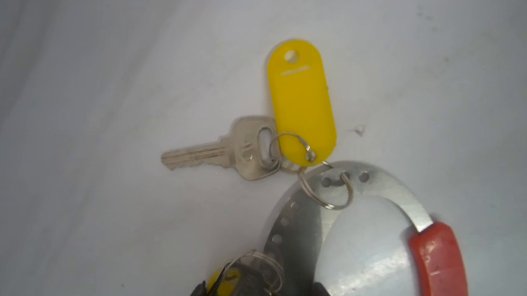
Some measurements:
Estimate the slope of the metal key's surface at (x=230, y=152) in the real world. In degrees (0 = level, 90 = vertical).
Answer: 1 deg.
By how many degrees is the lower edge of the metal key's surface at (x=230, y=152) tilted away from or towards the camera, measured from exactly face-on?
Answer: 0 deg.
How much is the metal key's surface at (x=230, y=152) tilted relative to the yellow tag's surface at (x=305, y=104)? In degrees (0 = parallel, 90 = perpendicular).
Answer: 6 deg.
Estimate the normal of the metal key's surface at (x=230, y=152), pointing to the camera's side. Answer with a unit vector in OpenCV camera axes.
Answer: (-0.04, -0.03, -1.00)
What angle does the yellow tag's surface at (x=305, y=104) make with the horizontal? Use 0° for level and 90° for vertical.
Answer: 6 deg.
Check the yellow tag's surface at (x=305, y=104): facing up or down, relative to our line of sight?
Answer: Up.
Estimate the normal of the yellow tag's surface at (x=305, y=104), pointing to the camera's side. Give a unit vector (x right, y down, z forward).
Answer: (-0.07, -0.12, -0.99)
